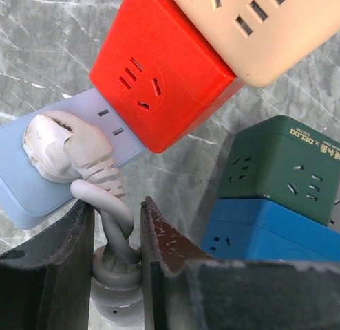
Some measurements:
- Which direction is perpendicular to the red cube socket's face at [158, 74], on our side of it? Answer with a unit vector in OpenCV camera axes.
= (-0.56, 0.42, -0.71)
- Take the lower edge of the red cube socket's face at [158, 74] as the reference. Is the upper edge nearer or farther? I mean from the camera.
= nearer
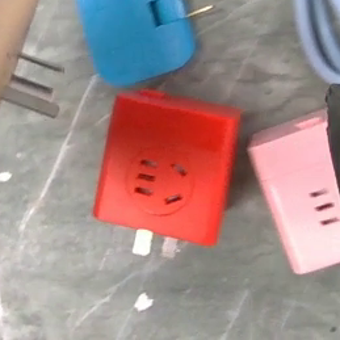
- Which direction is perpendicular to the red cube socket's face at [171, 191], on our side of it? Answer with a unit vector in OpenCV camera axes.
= (-0.18, 0.17, -0.97)
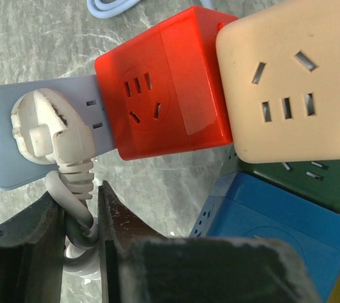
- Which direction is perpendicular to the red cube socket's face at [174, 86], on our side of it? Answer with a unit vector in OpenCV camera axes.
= (-0.47, 0.25, -0.85)
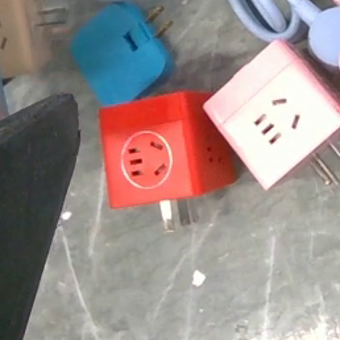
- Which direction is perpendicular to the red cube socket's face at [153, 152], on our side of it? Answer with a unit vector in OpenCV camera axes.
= (-0.45, 0.10, -0.89)
